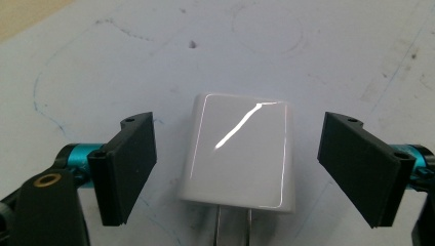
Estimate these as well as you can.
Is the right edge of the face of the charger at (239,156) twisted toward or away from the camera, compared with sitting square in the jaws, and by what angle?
1° away

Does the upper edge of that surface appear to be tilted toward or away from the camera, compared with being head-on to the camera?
Away

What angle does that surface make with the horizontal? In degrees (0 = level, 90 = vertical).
2°

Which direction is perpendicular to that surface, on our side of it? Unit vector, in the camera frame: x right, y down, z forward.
(0.01, -0.37, -0.93)

